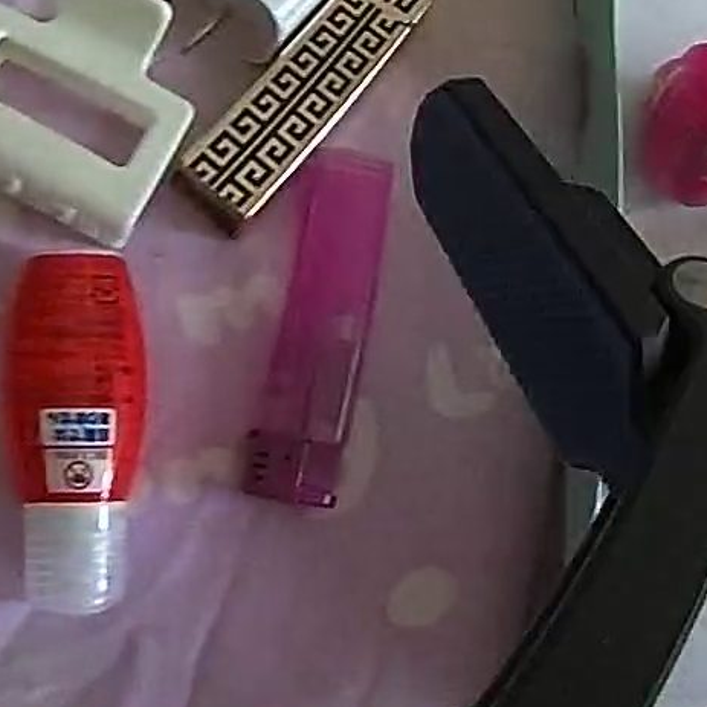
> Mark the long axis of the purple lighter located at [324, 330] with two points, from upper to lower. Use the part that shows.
[357, 153] and [280, 503]
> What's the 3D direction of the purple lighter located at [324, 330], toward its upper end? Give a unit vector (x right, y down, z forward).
[0.16, -0.97, 0.20]
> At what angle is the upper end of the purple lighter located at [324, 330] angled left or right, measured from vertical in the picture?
12 degrees right
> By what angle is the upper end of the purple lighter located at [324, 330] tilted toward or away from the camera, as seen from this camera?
13 degrees away from the camera
